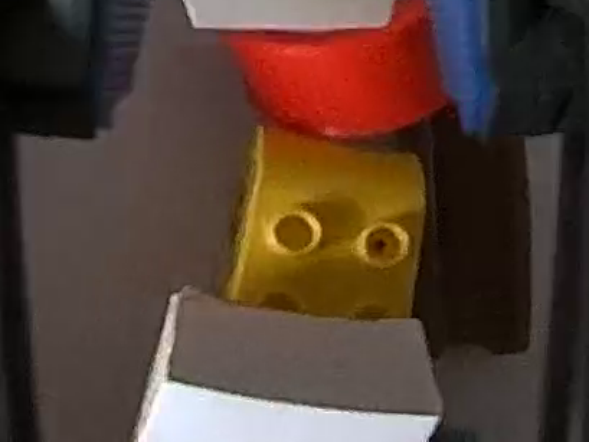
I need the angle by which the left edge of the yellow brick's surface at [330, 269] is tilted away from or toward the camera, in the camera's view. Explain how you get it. Normal (right, down, forward): x=0.07, y=-0.10, z=-0.99
Result: toward the camera by 6°
